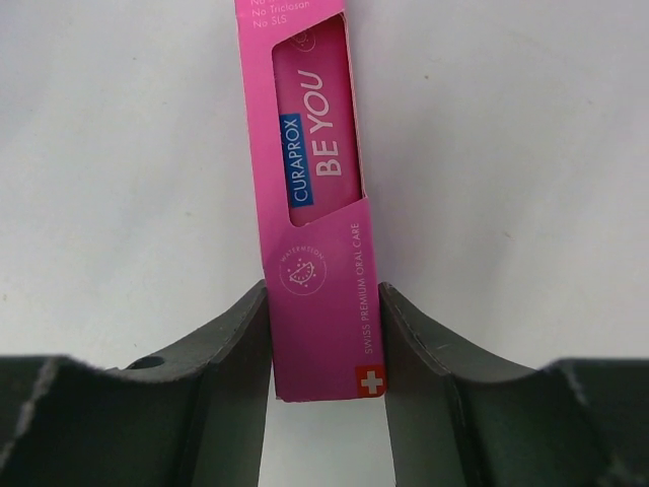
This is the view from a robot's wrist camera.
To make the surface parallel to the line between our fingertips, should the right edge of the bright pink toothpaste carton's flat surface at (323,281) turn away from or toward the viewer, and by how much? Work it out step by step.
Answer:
Normal (right, down, forward): (-0.06, -0.09, -0.99)
Line between the fingertips: (1.00, -0.01, -0.02)
Result: Turn it away from the viewer by 2 degrees
